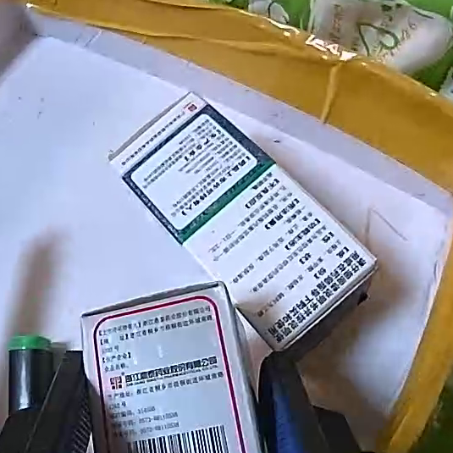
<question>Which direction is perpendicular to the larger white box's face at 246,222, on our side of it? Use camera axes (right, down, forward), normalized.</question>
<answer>(-0.19, -0.36, -0.91)</answer>
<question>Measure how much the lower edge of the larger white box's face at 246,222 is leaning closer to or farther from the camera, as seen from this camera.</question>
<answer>22° closer</answer>
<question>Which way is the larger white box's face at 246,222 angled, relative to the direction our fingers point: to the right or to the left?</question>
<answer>Left</answer>
